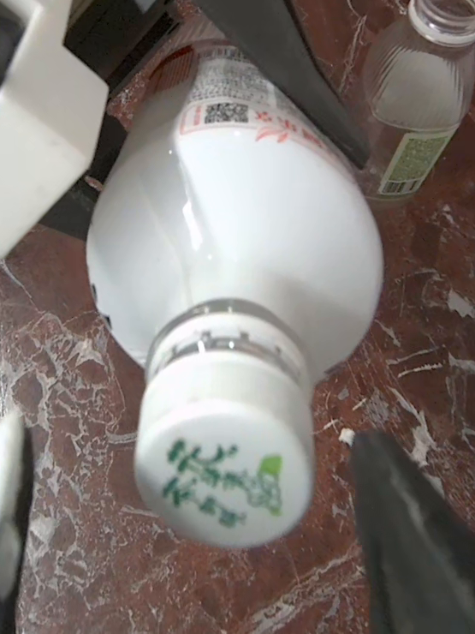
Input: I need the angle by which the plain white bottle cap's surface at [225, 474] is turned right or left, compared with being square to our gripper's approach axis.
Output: Left by 6 degrees.
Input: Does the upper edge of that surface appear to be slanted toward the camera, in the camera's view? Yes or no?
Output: Yes.
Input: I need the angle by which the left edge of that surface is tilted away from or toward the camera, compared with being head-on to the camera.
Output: Away from the camera by 4 degrees.
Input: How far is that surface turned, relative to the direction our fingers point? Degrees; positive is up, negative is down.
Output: 8
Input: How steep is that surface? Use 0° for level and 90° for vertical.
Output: 50 degrees.
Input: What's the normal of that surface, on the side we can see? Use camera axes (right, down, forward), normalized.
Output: x=-0.03, y=0.58, z=-0.81
